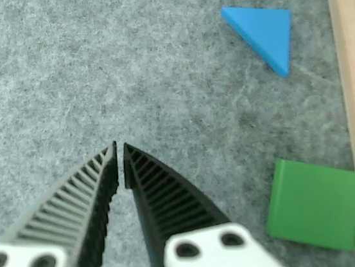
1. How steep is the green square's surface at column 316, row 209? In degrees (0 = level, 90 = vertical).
3°
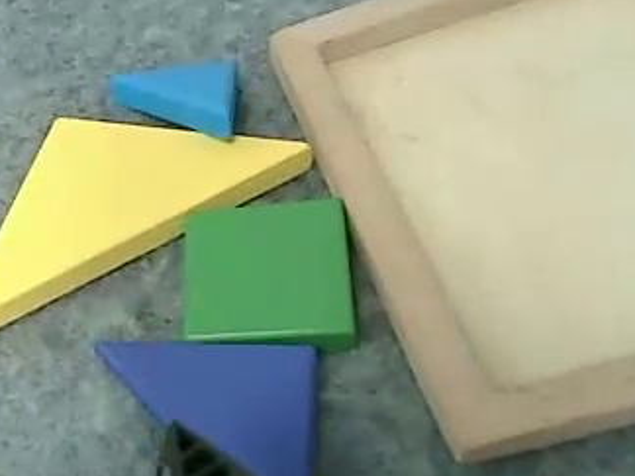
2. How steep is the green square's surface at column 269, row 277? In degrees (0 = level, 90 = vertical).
1°
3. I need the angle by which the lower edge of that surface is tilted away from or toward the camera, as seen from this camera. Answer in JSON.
{"direction": "toward", "degrees": 32}
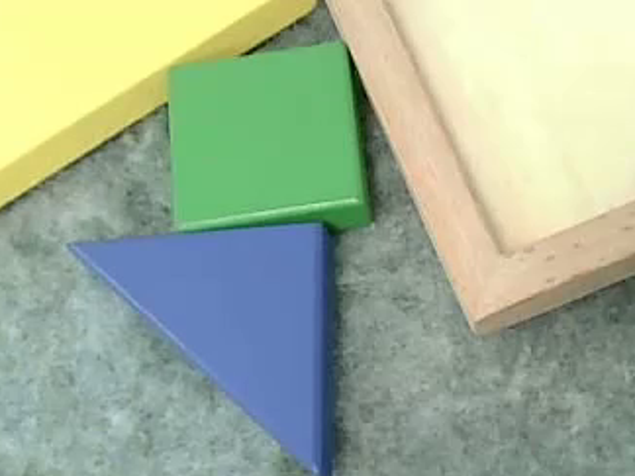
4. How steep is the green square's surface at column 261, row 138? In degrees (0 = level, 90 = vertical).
1°
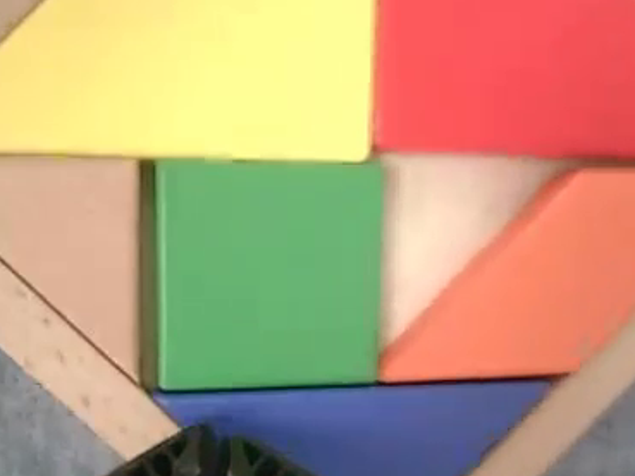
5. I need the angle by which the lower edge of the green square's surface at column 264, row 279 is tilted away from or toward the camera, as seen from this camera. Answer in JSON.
{"direction": "away", "degrees": 4}
